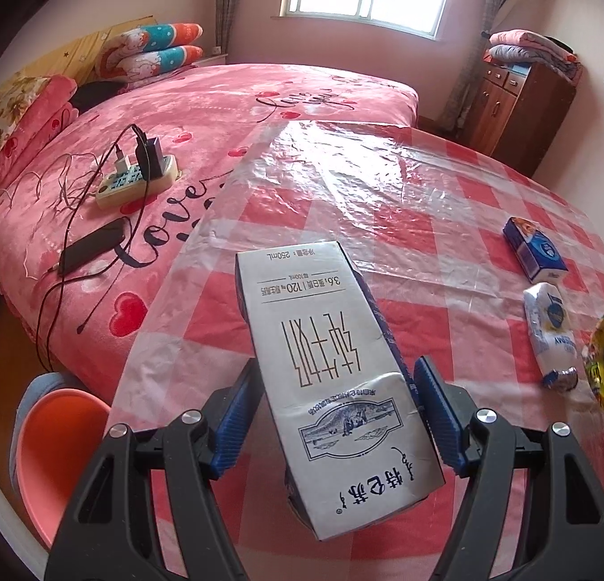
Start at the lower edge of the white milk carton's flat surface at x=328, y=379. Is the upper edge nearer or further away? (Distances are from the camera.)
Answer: Further away.
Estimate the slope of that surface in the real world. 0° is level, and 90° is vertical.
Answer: 3°.
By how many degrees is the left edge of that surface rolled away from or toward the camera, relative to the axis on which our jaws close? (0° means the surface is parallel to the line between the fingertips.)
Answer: Toward the camera by 9°.
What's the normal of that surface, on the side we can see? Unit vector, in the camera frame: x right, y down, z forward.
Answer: x=0.07, y=-0.57, z=-0.82
